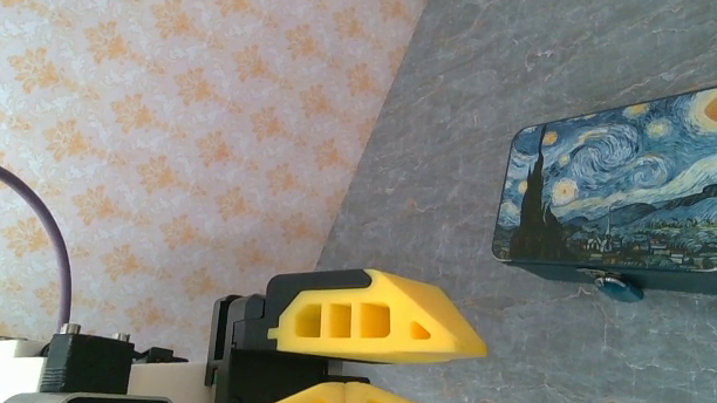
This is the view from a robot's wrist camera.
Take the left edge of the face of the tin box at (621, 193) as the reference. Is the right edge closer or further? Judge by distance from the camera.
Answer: closer
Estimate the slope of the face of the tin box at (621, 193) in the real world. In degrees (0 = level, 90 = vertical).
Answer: 1°
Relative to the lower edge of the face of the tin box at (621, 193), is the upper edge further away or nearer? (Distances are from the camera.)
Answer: further away
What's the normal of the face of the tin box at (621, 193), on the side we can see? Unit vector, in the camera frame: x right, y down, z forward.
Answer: x=-0.77, y=-0.34, z=-0.54
